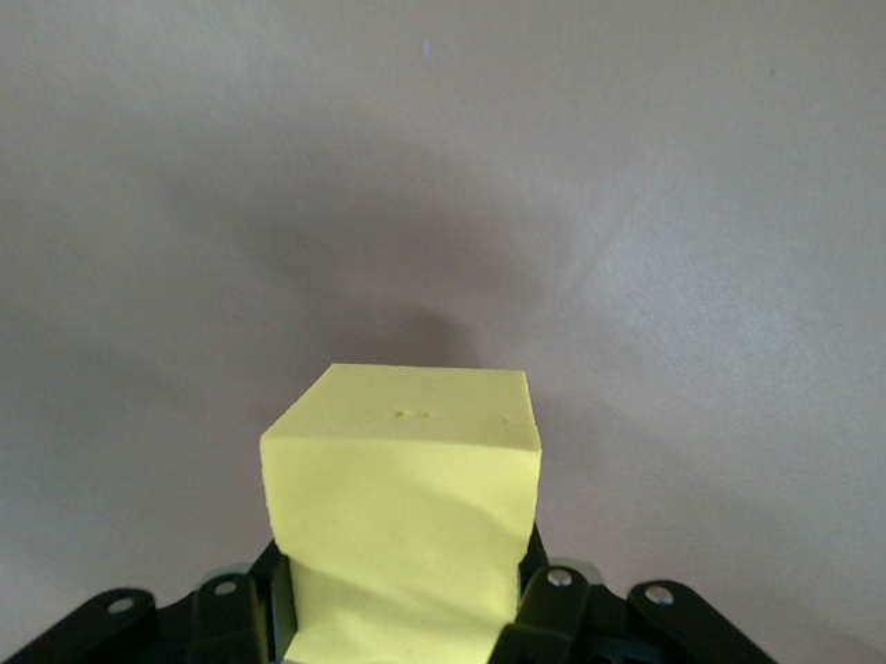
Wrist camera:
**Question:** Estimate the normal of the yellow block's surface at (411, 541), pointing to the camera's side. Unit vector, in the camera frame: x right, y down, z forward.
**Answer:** x=-0.07, y=0.23, z=-0.97

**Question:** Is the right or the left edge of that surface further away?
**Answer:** left

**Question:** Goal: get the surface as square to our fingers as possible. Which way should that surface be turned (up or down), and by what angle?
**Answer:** turn it up by 7 degrees

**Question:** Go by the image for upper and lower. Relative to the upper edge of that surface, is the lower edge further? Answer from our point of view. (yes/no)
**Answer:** yes

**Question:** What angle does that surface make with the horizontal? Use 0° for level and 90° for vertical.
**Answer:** 4 degrees

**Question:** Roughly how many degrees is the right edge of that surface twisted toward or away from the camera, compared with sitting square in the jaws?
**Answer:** toward by 4 degrees

